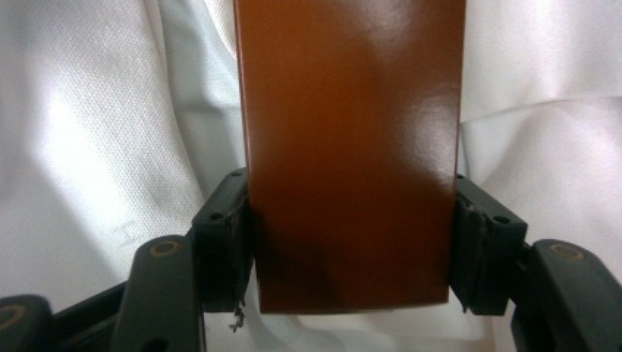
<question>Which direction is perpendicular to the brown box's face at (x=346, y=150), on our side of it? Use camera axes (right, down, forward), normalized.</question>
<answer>[-0.01, 0.21, -0.98]</answer>
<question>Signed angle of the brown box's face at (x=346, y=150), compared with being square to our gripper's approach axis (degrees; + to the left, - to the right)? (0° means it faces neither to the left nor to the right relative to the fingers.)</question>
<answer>1</answer>
